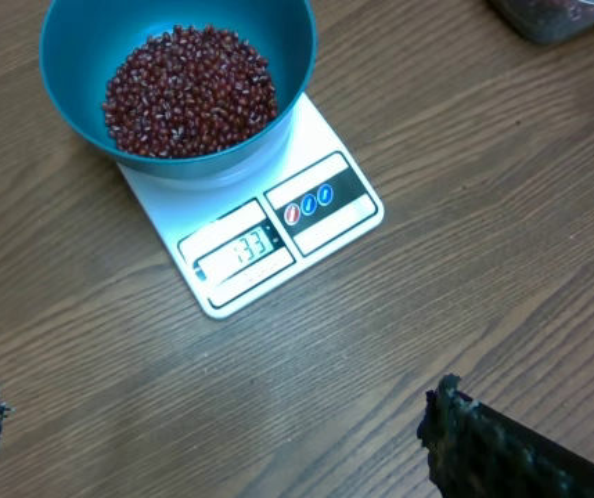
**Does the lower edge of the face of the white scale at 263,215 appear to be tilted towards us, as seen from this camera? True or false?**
True

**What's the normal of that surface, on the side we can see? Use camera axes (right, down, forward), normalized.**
x=0.19, y=-0.18, z=-0.97

